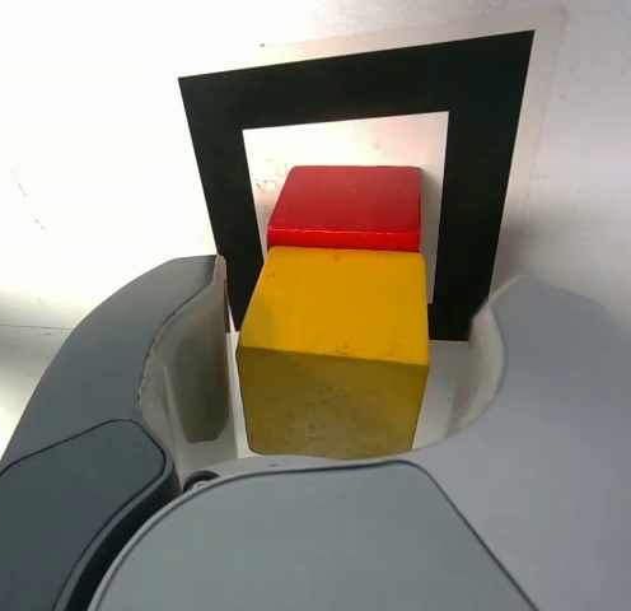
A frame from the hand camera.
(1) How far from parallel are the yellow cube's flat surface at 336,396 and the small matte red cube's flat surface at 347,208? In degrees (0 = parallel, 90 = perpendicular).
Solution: 85°
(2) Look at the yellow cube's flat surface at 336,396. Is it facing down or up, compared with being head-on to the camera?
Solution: down
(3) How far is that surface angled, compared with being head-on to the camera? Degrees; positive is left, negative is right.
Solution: 7
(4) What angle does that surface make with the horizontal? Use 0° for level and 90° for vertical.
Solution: 4°
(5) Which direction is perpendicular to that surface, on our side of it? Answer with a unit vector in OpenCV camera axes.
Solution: (-0.10, 0.57, -0.81)
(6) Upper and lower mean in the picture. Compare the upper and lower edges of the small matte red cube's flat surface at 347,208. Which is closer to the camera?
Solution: the lower edge
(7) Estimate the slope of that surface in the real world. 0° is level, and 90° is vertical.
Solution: 89°
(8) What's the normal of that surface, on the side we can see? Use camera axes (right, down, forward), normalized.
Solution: (0.00, -0.76, -0.65)
